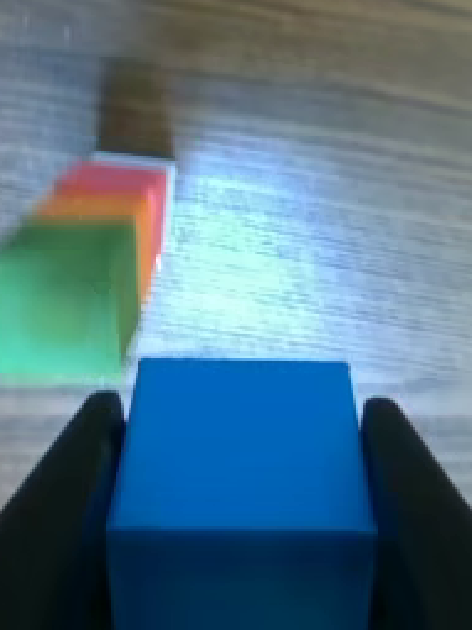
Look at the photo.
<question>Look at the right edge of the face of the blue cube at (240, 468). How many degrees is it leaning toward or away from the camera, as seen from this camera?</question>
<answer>away by 2 degrees</answer>
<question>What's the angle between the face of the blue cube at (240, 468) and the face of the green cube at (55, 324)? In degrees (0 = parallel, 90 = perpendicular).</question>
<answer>73 degrees</answer>
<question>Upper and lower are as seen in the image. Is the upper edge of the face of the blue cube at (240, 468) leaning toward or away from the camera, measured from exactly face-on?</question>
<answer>away</answer>
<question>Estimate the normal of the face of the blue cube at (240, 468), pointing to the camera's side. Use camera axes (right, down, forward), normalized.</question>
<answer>(0.03, -0.81, -0.59)</answer>
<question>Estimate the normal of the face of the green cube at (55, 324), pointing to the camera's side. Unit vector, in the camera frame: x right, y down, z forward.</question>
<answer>(-0.03, 0.33, -0.94)</answer>
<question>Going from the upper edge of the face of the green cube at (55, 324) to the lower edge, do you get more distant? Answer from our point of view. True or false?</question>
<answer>true</answer>
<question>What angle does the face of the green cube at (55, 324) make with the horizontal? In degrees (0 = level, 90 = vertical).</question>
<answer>2 degrees</answer>
